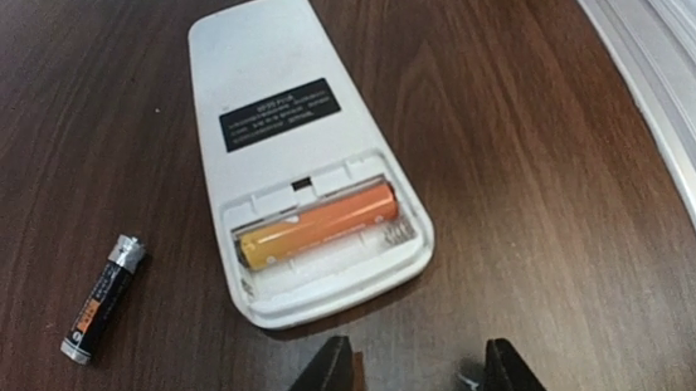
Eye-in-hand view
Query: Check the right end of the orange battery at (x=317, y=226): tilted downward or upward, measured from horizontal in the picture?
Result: upward
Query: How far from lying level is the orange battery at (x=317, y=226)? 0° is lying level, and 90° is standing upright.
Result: 4°
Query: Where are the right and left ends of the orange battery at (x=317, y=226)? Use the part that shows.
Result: (x=394, y=196) and (x=239, y=256)
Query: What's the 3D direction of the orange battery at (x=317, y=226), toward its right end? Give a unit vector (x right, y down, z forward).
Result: x=0.92, y=-0.35, z=0.17
